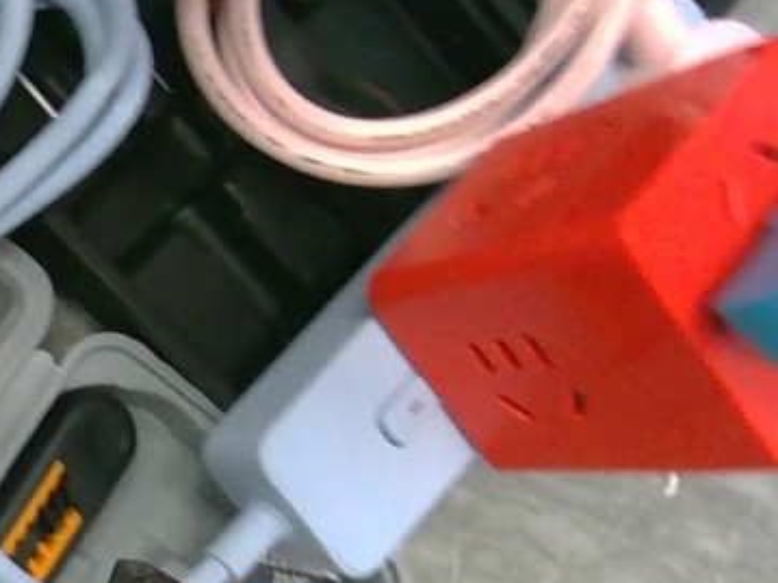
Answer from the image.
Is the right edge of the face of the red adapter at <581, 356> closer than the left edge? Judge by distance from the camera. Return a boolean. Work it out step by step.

Normal (right, down, forward): (-0.52, 0.60, -0.61)
Result: True

